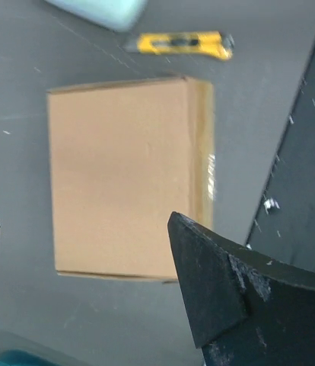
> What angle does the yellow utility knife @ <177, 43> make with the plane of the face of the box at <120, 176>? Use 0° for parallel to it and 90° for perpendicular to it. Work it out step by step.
Ends: right <234, 43>; left <124, 44>
Axis, left to right (right, down, forward): (1.00, 0.09, 0.02)
Other normal: (-0.03, 0.07, -1.00)
Result: 2 deg
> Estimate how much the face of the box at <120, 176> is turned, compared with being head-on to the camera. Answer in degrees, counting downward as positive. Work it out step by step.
Normal (right, down, forward): (-0.03, 0.07, -1.00)
Result: 3
